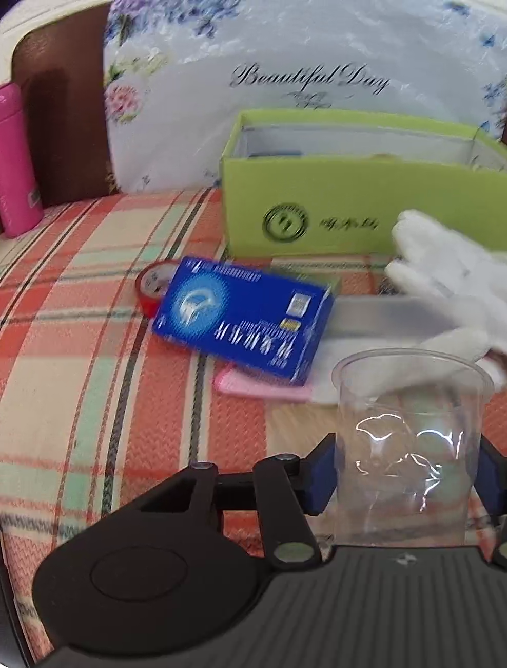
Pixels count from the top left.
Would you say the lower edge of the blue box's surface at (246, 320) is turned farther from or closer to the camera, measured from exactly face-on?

closer

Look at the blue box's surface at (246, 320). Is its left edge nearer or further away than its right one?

further away

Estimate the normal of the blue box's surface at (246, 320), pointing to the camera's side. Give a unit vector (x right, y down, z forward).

x=-0.38, y=-0.31, z=-0.87

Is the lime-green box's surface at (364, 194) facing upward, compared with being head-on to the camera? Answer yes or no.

no

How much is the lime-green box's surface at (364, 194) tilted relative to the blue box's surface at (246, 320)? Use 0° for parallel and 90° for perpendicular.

69 degrees

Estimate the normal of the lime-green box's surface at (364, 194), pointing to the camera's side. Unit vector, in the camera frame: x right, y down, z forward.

x=0.02, y=0.73, z=-0.68

